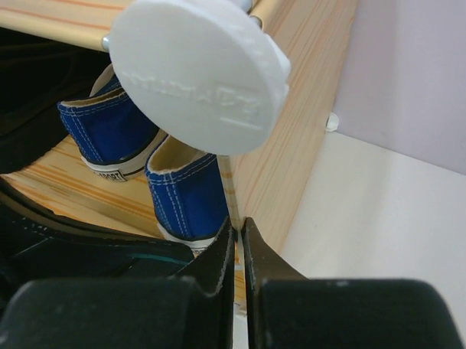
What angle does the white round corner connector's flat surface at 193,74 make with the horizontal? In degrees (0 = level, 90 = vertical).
79 deg

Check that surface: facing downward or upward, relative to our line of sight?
down

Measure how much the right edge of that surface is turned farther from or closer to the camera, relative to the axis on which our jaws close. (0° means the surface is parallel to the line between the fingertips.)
closer by 21 deg

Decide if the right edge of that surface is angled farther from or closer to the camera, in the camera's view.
closer

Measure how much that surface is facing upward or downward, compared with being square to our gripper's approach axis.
up by 4 deg

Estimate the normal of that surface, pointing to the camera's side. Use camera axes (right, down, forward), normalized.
x=-0.37, y=0.65, z=-0.67

